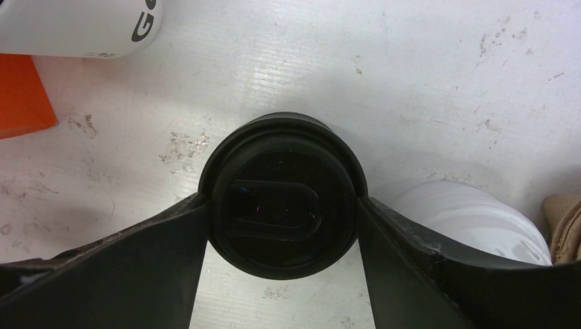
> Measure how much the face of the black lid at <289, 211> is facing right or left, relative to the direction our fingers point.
0 deg.
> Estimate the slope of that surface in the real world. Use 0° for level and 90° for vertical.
3 deg.
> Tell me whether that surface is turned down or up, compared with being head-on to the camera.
Down.
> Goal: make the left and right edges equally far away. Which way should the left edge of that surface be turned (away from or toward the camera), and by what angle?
Turn it 1 deg away from the camera.
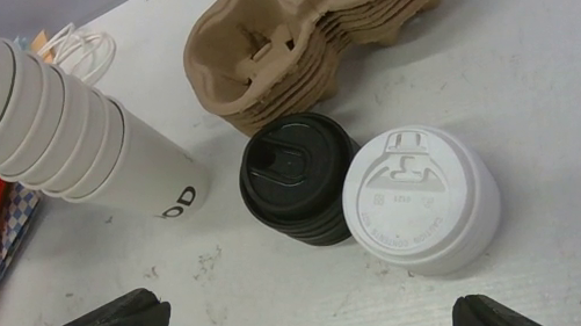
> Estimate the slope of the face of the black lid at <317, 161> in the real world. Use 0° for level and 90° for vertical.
9 deg.
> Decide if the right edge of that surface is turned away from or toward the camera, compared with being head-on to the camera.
Toward.
